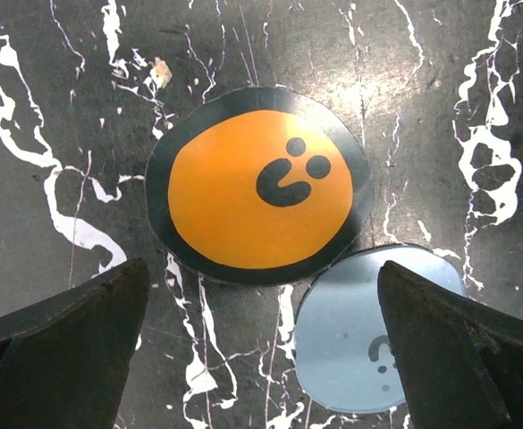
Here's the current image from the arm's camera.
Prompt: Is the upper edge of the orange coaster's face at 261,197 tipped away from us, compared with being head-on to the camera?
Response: No.

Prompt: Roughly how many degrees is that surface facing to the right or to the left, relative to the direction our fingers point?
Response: Right by 2°.

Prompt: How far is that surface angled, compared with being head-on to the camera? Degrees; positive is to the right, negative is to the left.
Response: 1

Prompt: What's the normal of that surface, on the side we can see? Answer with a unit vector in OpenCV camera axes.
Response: (0.02, 0.29, -0.96)

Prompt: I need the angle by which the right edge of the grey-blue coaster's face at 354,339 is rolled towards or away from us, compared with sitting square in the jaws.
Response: Away by 1°.

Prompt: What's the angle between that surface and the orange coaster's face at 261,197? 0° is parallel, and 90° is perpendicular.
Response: 1°.

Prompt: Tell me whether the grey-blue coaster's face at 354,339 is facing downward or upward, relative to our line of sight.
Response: Down.

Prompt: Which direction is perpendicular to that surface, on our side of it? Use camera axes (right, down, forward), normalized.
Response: (0.00, 0.28, -0.96)

